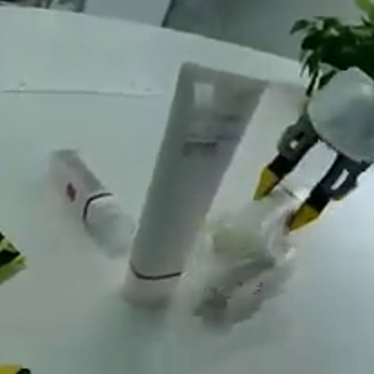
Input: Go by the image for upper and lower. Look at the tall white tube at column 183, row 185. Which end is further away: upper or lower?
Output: the lower end
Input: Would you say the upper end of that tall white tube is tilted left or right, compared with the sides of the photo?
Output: right
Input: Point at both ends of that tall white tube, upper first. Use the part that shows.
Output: column 226, row 67 and column 144, row 304
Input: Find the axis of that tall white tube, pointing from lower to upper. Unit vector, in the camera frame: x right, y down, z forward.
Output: (0.29, -0.82, -0.50)
